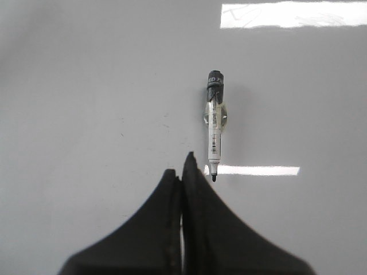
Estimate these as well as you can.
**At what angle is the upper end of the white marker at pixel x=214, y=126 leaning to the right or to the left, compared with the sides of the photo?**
1° to the right

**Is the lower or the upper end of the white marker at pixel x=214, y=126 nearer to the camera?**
The lower end

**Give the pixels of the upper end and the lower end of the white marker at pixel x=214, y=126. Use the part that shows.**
x=215, y=70 and x=214, y=181

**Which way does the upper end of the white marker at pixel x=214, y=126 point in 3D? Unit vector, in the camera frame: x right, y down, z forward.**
(0.03, -0.99, 0.11)

